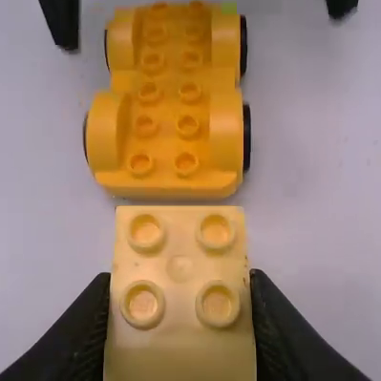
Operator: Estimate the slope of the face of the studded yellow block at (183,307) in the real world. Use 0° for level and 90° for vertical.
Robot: 5°
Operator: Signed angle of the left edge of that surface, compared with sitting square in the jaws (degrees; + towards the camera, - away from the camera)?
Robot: -1
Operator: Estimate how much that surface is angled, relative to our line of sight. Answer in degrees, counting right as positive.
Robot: -1
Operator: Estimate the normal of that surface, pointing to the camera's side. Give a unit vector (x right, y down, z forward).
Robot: [0.01, -0.38, -0.93]
